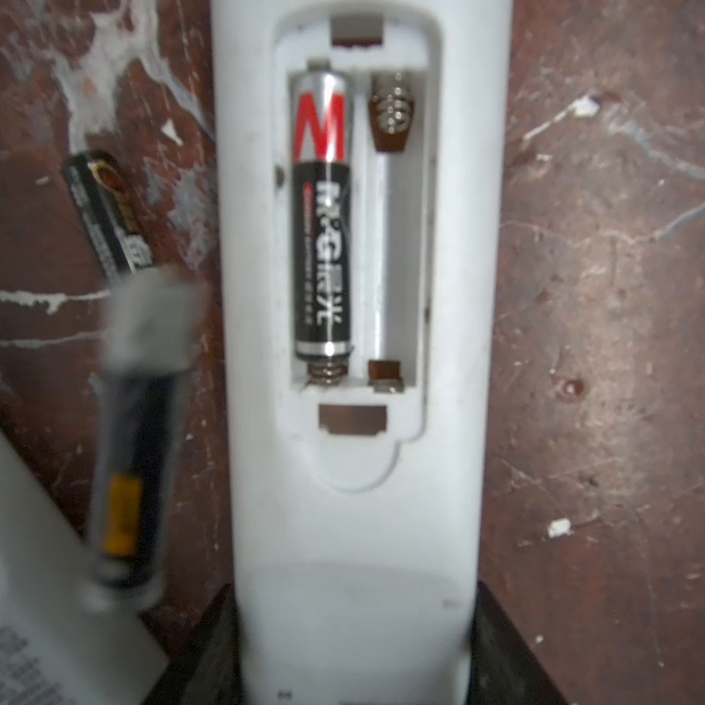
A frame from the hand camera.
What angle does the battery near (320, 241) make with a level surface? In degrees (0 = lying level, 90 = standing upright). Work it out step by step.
Ends: upper (317, 69); lower (322, 384)
Axis, lower to upper (right, down, forward): (0.00, -0.99, -0.14)
Up: (-0.07, 0.13, -0.99)
Result: 0°.
